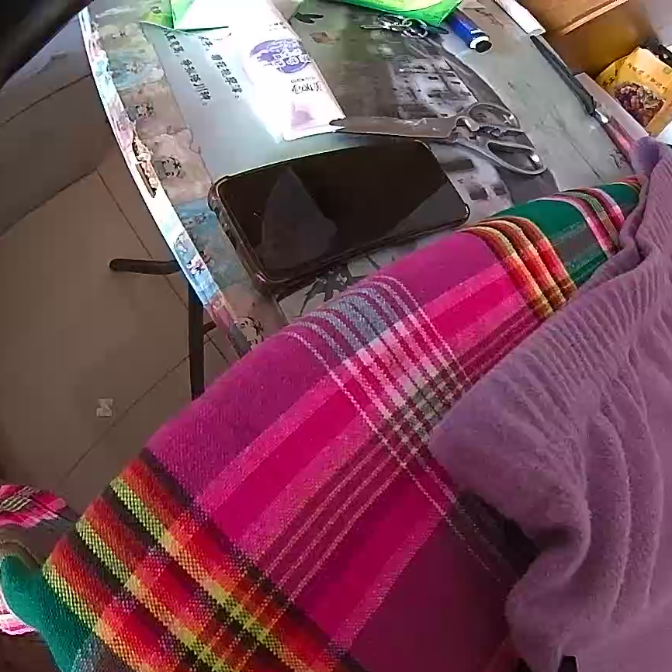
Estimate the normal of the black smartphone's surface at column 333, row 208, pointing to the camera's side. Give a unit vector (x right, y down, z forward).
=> [0.40, -0.37, -0.84]
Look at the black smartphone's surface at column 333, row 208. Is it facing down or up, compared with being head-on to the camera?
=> up
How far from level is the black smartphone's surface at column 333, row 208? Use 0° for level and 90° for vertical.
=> 1 deg
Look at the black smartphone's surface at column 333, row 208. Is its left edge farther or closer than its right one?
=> closer
